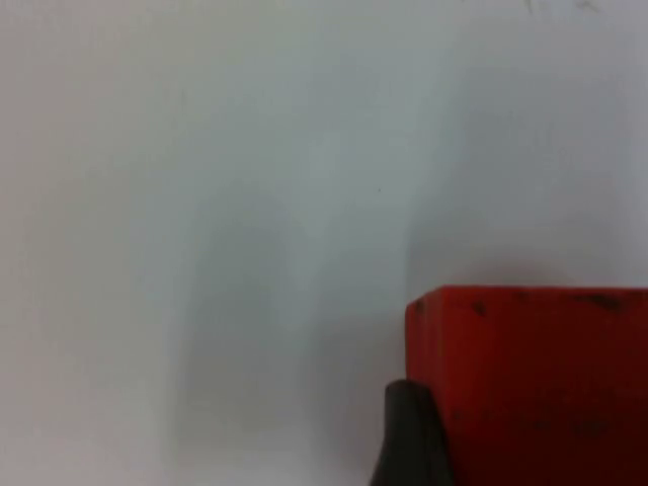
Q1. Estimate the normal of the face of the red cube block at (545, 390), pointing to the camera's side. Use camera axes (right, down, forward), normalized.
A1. [-0.18, -0.20, -0.96]

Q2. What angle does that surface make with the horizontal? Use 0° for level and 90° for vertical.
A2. 9 degrees

